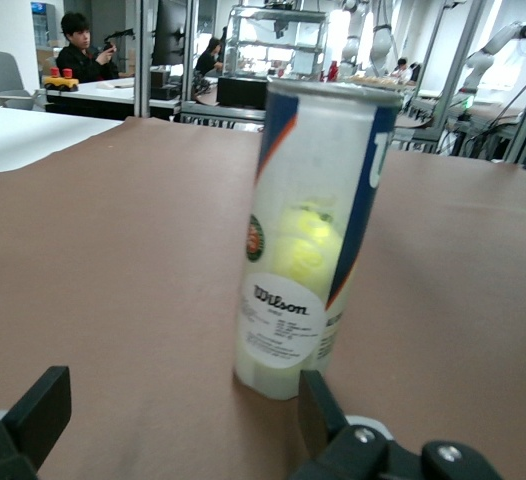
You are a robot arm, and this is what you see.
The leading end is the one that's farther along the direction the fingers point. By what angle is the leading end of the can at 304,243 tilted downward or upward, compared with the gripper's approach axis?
Down by 69 degrees
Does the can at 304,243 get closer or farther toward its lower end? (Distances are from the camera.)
Farther
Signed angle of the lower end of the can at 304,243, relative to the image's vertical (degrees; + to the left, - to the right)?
13
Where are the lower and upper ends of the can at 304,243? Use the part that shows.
269,397 and 339,83
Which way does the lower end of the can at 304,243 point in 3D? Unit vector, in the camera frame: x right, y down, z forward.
x=-0.15, y=0.90, z=0.41
